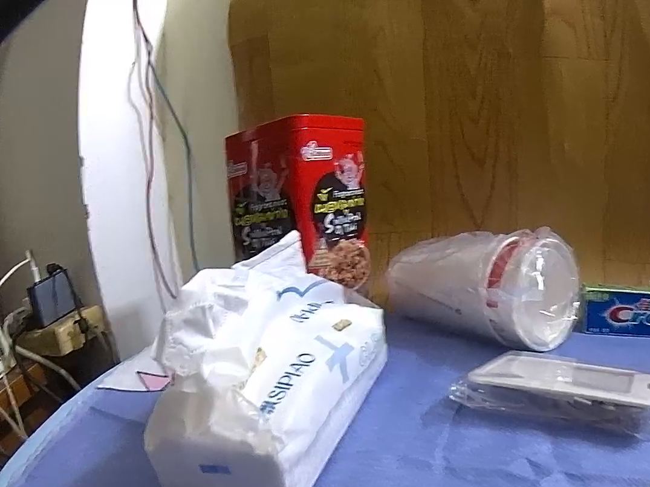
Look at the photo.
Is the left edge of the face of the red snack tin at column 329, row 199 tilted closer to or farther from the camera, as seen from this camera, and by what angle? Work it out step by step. Normal (right, down, forward): [0.75, -0.04, -0.66]
Result: closer by 49 deg
